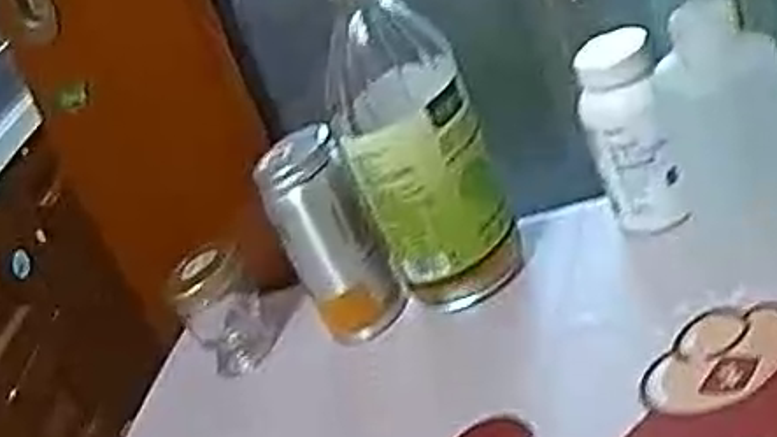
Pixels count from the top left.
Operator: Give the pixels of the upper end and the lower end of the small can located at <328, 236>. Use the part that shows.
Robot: <281, 138> and <379, 332>
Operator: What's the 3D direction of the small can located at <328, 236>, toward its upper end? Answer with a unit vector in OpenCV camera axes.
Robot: [-0.45, -0.82, -0.36]
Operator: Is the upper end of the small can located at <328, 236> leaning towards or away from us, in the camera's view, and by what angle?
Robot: 20° towards
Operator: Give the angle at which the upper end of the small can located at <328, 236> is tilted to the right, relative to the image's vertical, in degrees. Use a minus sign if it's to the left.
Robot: -27
